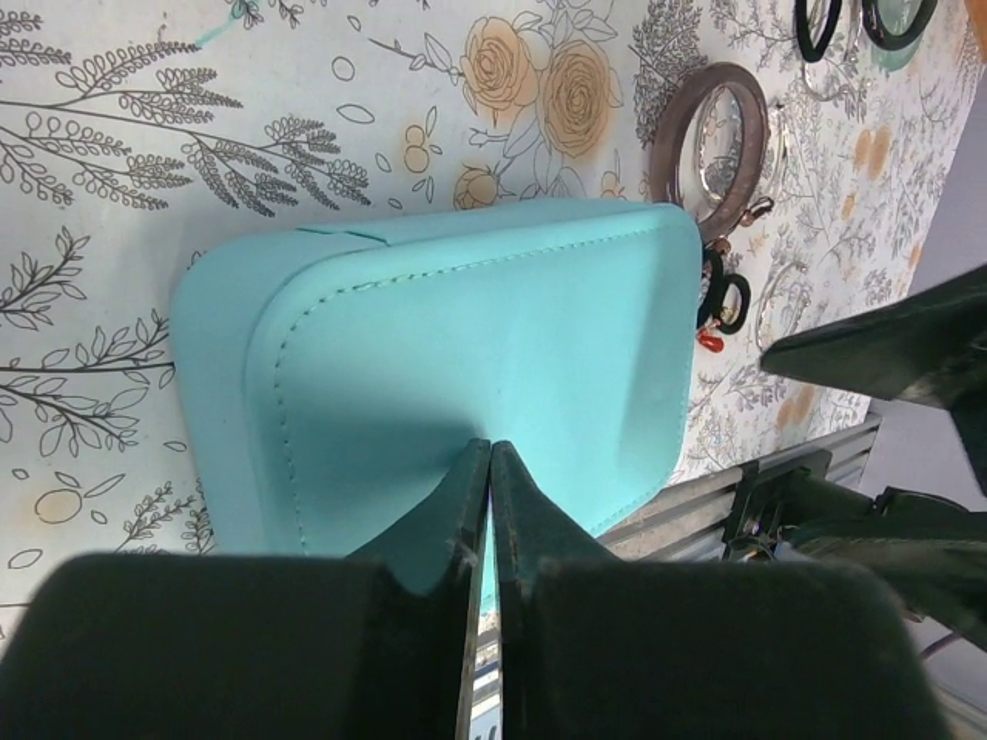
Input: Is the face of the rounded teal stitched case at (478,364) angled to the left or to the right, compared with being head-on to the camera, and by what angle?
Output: 42° to the right
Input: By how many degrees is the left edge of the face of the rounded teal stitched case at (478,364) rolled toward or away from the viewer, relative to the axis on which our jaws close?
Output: 42° toward the viewer
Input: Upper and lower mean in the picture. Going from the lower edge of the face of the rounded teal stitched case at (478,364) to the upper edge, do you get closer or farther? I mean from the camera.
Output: closer
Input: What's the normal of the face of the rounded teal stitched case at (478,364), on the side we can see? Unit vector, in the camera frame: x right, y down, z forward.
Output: [0.67, 0.25, -0.70]
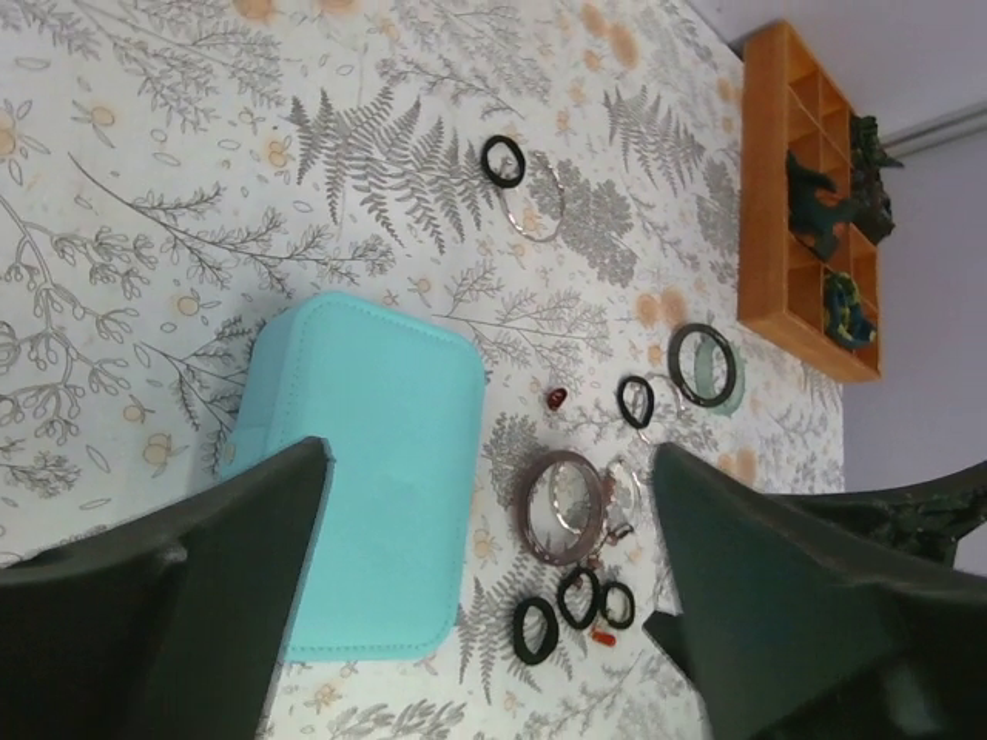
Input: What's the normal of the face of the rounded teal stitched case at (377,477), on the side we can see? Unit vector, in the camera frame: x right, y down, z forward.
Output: [0.65, -0.12, -0.75]
